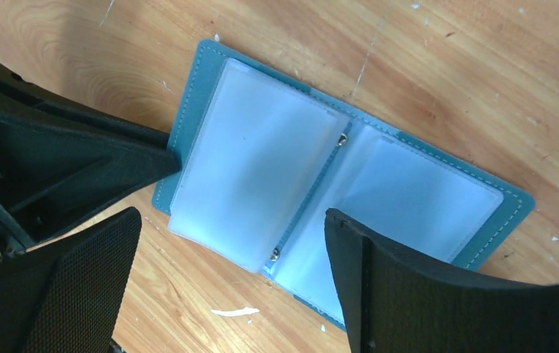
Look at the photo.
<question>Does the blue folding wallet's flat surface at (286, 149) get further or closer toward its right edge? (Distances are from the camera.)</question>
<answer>Closer</answer>
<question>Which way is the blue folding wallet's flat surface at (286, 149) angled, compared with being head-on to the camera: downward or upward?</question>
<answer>Down</answer>
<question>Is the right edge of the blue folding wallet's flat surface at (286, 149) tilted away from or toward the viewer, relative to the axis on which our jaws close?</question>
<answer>Toward</answer>
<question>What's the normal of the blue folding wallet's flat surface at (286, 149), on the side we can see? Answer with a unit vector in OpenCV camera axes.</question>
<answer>[-0.19, 0.28, -0.94]</answer>
